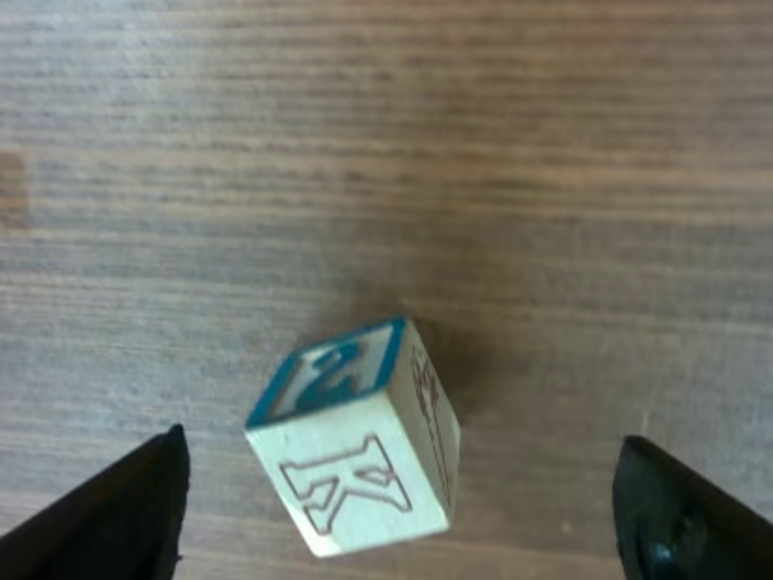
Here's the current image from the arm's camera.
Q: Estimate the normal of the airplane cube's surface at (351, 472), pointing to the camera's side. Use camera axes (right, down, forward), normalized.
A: x=-0.12, y=0.31, z=-0.94
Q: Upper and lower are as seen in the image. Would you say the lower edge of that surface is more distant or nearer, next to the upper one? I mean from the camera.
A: more distant
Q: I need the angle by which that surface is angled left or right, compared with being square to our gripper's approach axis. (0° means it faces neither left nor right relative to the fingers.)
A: left by 5 degrees
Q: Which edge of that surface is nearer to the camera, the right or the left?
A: right
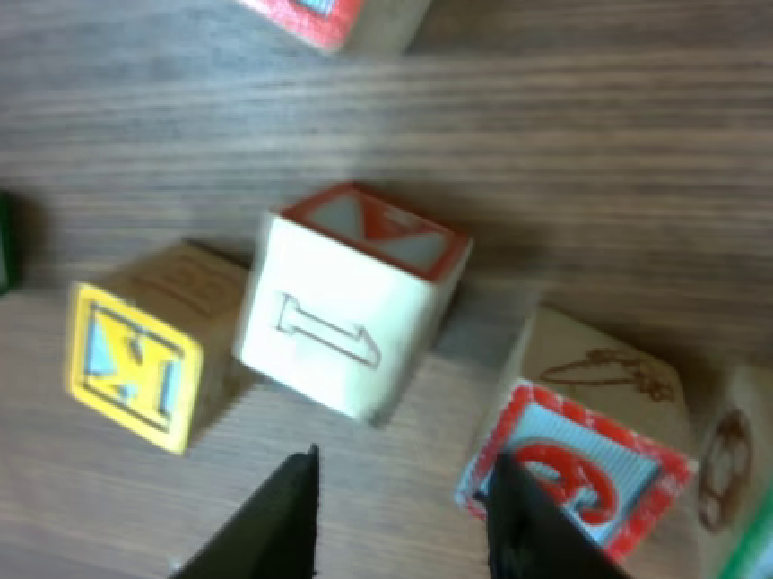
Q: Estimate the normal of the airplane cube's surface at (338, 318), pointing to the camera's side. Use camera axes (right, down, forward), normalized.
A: x=-0.30, y=0.36, z=-0.88
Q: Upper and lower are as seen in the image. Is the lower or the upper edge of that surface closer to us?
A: upper
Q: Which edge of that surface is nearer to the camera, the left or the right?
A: right
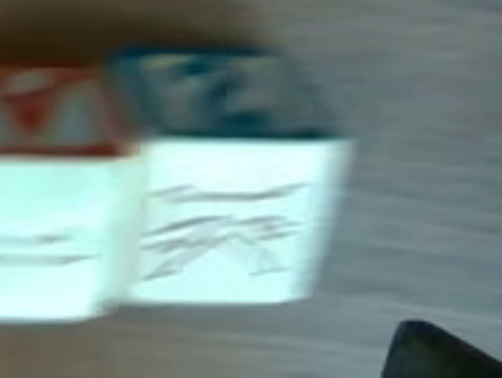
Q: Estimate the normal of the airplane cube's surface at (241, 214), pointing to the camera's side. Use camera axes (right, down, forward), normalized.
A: x=0.30, y=0.56, z=-0.77
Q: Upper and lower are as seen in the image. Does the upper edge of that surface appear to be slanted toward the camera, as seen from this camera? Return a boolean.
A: true
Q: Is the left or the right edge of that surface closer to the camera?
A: left
